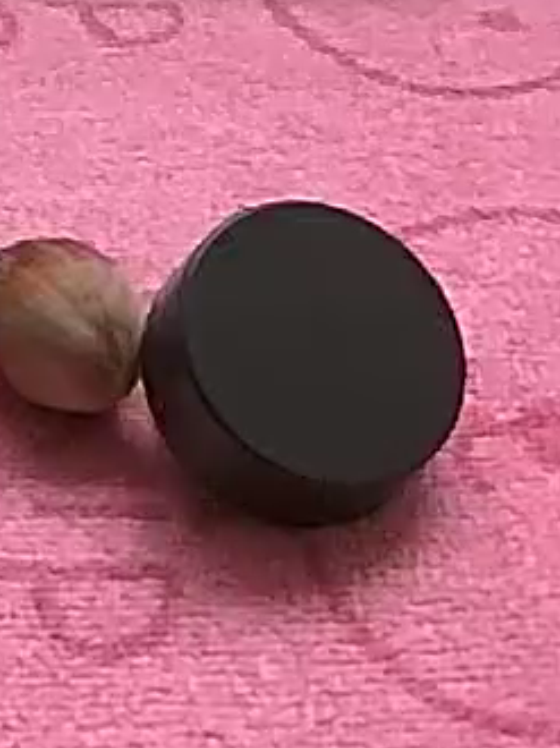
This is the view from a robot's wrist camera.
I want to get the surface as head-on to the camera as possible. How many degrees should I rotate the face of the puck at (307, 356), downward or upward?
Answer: Turn it downward by 25 degrees.
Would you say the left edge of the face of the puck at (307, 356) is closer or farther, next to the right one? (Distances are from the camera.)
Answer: Closer.
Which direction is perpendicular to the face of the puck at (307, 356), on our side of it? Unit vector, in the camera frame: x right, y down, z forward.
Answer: (0.37, -0.39, -0.84)
